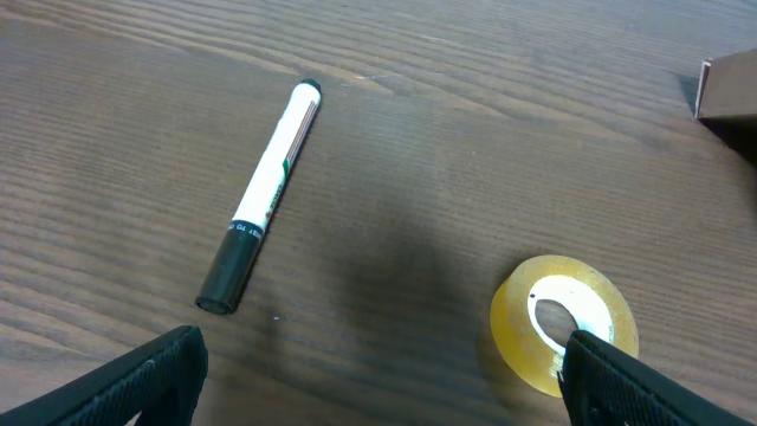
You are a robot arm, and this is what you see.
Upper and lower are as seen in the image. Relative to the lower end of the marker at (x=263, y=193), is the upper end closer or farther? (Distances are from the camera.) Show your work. Ends: upper (x=313, y=80); lower (x=210, y=312)
Axis, lower to upper (right, down, forward): [0.20, -0.82, 0.53]
Result: farther
